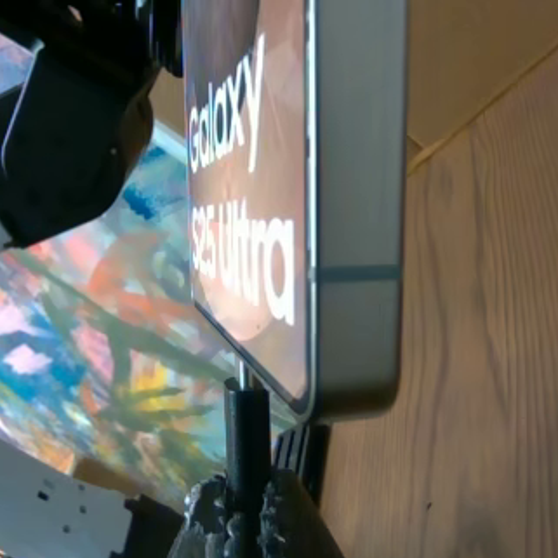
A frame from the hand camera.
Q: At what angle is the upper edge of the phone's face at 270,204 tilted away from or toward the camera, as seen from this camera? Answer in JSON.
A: {"direction": "toward", "degrees": 3}
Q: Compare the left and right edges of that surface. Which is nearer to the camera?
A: The right edge
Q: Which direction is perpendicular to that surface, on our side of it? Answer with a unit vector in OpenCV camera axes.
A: x=-0.96, y=0.04, z=-0.28
